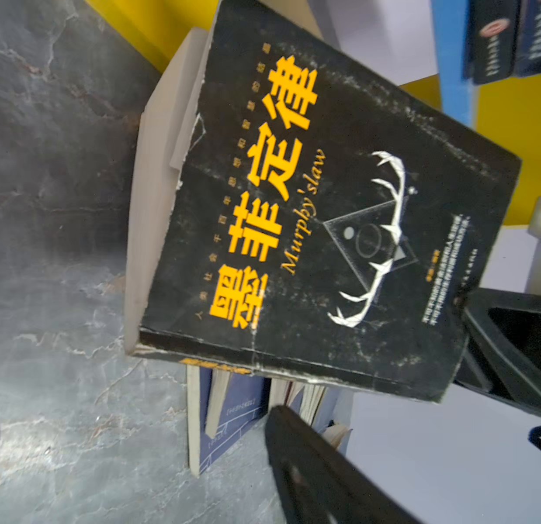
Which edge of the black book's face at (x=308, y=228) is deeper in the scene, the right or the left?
the right edge
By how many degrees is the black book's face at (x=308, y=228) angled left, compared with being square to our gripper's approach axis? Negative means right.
-17
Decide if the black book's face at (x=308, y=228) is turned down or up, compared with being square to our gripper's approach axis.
up
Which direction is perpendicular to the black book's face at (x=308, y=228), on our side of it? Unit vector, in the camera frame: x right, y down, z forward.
(0.67, 0.09, -0.73)
